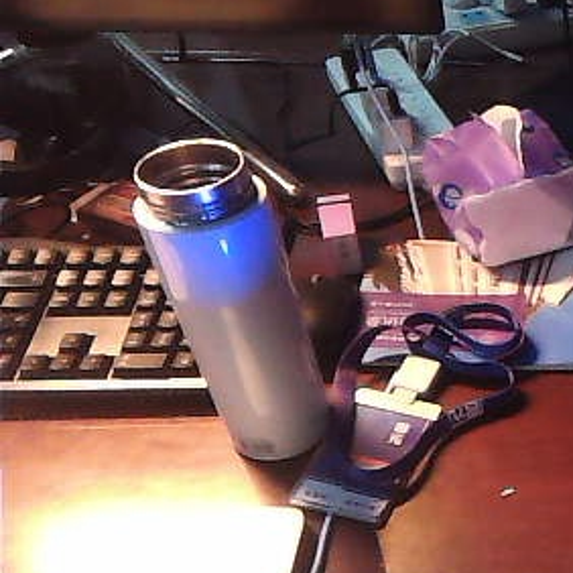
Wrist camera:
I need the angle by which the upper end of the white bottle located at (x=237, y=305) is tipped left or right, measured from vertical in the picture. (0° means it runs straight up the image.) 19 degrees left
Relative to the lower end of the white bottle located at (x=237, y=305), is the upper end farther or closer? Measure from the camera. closer
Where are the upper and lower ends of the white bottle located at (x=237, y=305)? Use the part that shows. (x=179, y=139) and (x=290, y=458)
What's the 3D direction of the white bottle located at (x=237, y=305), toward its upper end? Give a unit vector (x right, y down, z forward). x=-0.21, y=-0.81, z=-0.54
